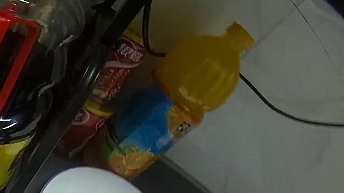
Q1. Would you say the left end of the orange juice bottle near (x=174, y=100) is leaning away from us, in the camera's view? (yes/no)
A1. yes

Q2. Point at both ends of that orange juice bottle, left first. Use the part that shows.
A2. (x=99, y=174) and (x=246, y=31)

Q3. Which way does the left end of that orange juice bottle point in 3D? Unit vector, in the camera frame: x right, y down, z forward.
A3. (-0.69, 0.70, 0.17)

